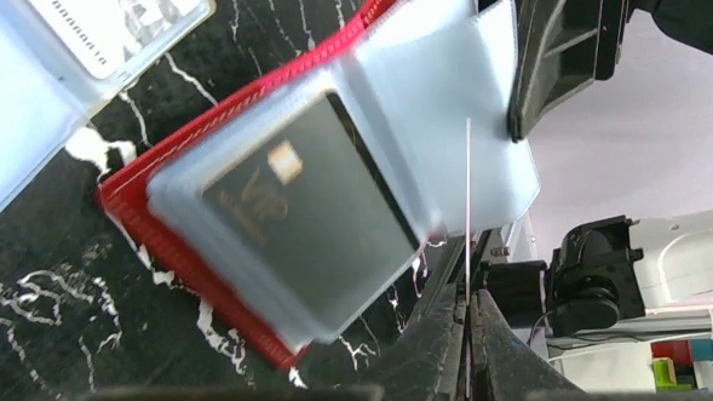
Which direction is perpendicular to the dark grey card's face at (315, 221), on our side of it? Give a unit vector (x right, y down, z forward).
(0.62, 0.25, -0.75)
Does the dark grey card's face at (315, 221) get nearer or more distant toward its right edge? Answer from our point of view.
More distant
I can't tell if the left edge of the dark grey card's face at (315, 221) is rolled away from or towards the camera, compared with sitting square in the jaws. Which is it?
Towards the camera
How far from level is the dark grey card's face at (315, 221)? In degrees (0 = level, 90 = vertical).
30°
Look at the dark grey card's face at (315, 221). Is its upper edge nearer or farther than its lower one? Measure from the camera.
Nearer
